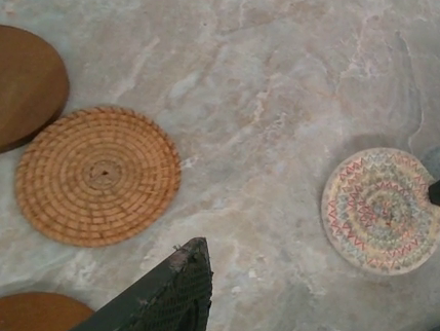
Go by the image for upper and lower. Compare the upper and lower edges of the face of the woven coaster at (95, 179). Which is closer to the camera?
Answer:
Lower.
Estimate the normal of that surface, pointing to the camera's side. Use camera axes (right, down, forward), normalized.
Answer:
x=0.11, y=-0.36, z=-0.93
